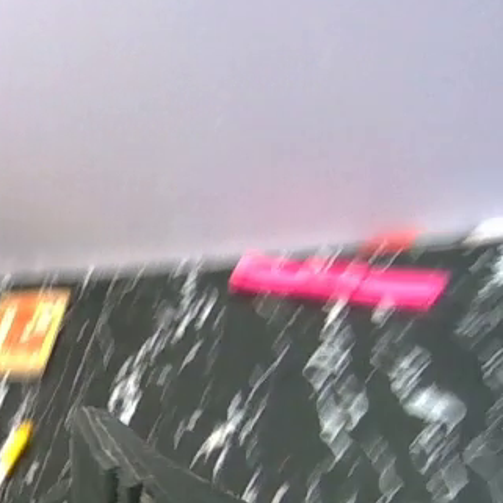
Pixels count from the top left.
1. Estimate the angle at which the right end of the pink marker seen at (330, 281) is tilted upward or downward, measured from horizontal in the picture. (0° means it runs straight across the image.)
down by 6 deg
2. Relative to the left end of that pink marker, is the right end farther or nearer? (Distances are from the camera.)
nearer
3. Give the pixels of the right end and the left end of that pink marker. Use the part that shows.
(445, 293) and (230, 271)
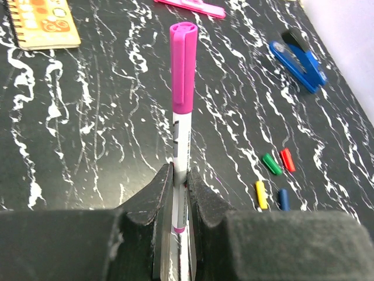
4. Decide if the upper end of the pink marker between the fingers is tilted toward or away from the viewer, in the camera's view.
toward
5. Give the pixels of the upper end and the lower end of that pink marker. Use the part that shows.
(185, 22) and (178, 232)
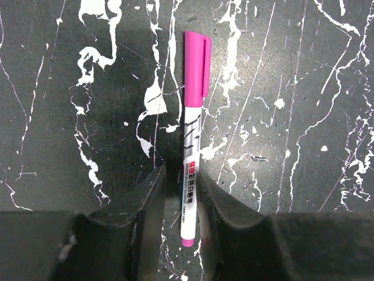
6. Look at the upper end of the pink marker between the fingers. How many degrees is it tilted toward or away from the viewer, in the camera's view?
toward by 19 deg
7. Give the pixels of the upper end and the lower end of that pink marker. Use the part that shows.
(198, 31) and (186, 246)
